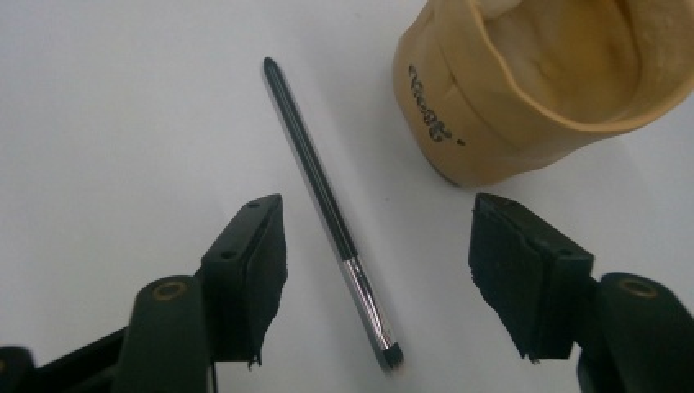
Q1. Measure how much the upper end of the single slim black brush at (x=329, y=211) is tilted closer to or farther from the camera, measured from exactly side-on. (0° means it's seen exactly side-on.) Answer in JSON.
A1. {"direction": "farther", "degrees": 6}

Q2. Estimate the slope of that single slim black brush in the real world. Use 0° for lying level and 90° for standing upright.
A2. 1°

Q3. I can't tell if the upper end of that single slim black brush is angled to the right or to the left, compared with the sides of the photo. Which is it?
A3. left

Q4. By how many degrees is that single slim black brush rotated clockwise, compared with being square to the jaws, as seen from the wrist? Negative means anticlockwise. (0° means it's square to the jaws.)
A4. -24

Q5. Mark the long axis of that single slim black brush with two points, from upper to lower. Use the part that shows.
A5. (x=268, y=57) and (x=392, y=368)

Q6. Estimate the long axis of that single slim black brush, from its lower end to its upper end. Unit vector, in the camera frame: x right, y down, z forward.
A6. [-0.38, -0.92, 0.10]

